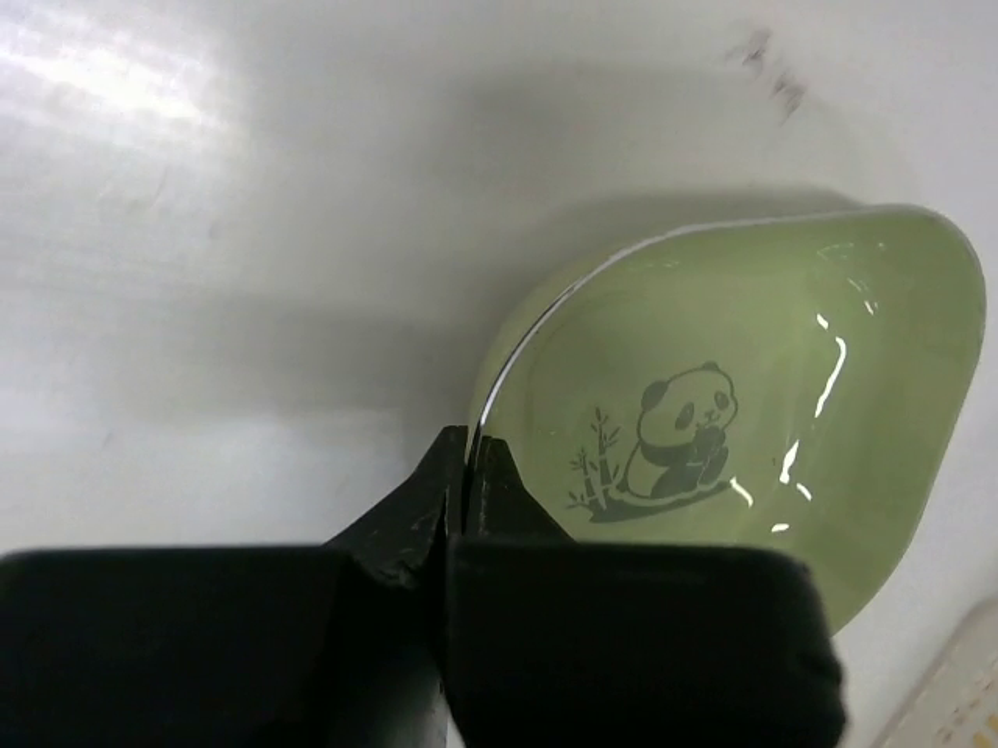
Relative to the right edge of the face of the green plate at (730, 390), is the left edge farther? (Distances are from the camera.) nope
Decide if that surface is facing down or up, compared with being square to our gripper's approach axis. up
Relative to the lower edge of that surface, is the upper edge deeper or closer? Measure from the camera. closer
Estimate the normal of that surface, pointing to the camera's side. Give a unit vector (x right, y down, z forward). (0.27, 0.36, -0.89)
